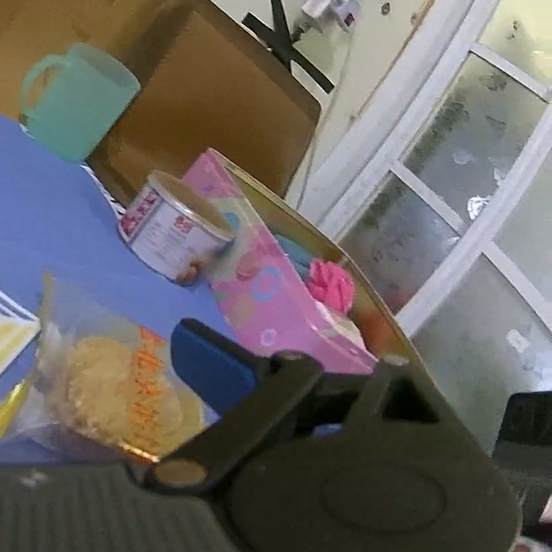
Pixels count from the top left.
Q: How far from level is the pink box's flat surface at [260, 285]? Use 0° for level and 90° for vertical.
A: 89 degrees
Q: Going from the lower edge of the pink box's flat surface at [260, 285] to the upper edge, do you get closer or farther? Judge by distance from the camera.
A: farther
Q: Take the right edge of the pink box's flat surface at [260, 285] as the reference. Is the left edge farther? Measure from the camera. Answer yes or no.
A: yes
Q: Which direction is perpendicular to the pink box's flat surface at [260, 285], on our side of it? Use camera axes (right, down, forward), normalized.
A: (-0.61, -0.41, -0.68)
